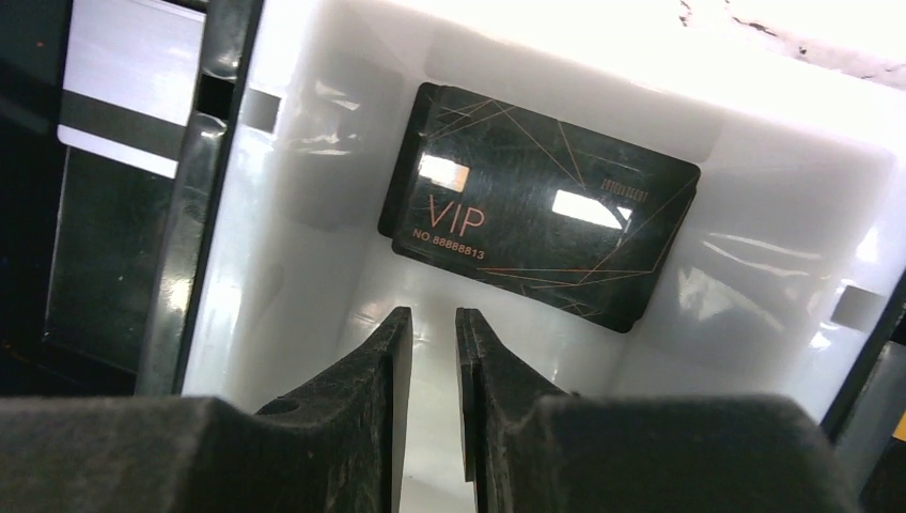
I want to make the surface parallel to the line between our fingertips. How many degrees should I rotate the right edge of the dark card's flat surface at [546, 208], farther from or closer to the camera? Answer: turn it 8 deg farther from the camera
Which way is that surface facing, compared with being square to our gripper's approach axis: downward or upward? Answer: up
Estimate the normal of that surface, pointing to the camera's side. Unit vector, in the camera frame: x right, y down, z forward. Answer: (-0.14, 0.18, -0.97)
